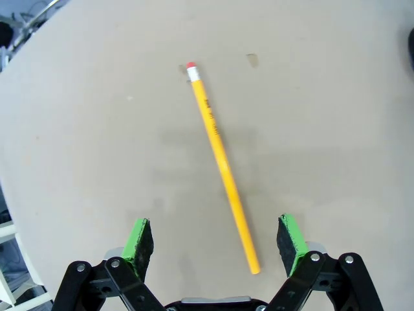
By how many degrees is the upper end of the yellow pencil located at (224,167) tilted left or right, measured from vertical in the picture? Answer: 18 degrees left
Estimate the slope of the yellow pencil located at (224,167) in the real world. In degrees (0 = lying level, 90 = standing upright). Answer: 1 degree
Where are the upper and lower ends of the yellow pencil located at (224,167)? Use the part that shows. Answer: (189,62) and (256,273)
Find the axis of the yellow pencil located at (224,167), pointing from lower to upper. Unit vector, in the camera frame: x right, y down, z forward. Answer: x=-0.31, y=-0.95, z=-0.01
